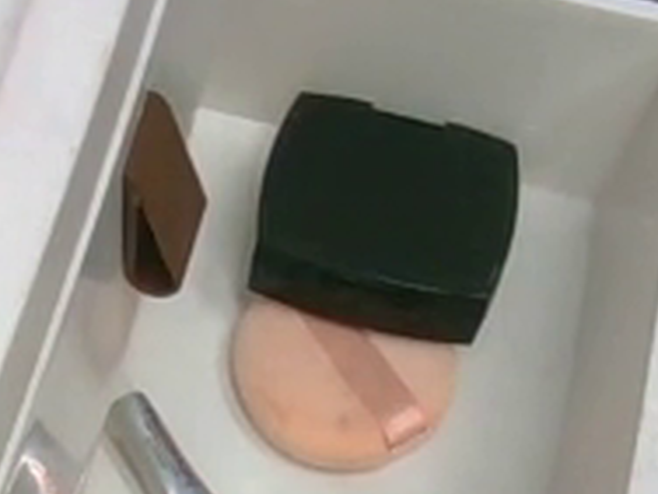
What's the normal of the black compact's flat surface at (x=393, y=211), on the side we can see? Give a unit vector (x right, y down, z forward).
[0.19, -0.63, -0.75]
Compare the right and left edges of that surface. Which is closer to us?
the left edge
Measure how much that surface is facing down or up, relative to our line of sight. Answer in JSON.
{"direction": "up", "degrees": 41}
